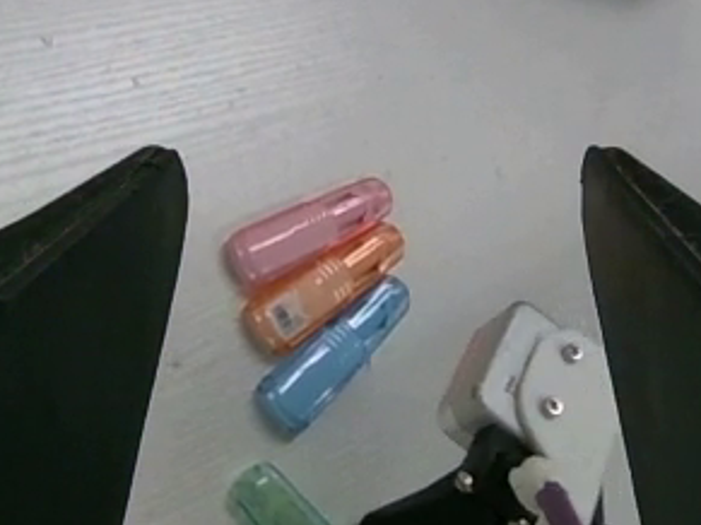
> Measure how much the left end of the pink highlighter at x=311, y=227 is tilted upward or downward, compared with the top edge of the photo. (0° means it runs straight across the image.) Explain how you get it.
Ends: left x=230, y=266; right x=389, y=190
Result: down by 26 degrees
